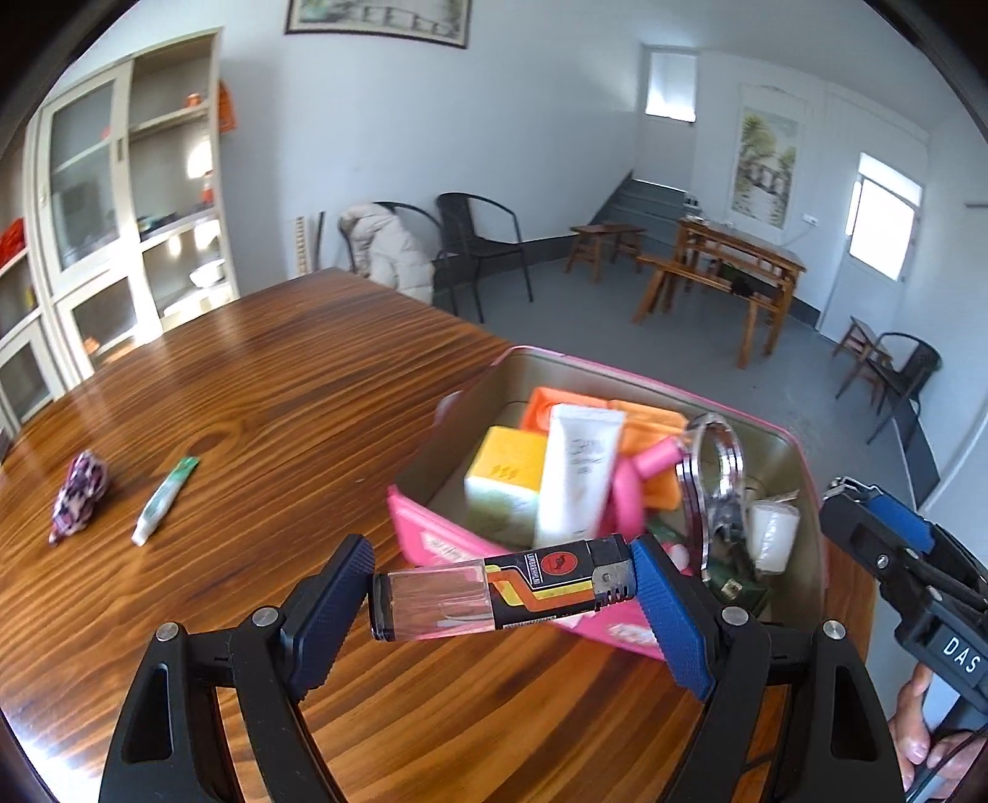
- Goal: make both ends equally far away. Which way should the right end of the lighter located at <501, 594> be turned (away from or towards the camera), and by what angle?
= Turn it towards the camera by 2 degrees.
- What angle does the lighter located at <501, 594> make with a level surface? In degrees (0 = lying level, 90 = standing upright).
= 5 degrees.
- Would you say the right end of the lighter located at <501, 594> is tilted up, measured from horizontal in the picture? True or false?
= True.
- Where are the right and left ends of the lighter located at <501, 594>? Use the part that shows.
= <632, 564> and <368, 610>
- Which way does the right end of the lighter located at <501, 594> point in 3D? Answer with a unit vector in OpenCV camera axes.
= (0.99, -0.14, 0.09)
